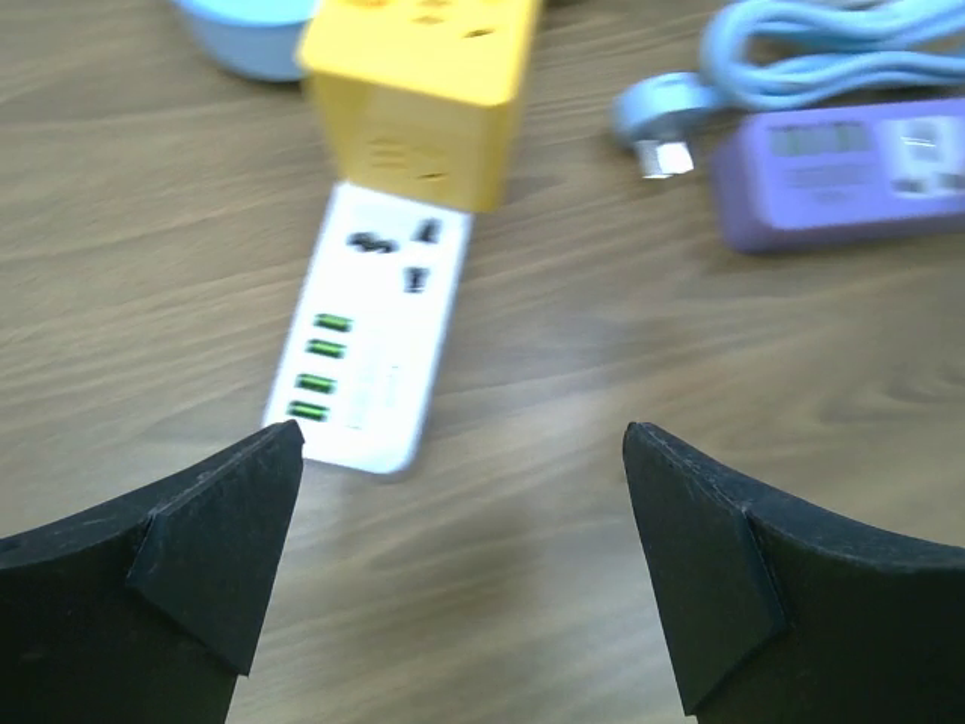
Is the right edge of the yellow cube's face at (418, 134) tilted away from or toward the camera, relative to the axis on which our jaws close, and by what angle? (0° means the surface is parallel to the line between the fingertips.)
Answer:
toward by 12°
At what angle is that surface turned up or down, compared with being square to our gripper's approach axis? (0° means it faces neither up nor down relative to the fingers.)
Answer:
down by 23°
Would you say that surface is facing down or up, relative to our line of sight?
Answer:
down
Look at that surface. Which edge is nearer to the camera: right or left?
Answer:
right
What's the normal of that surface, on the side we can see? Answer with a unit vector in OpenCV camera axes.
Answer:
[-0.20, 0.94, -0.28]
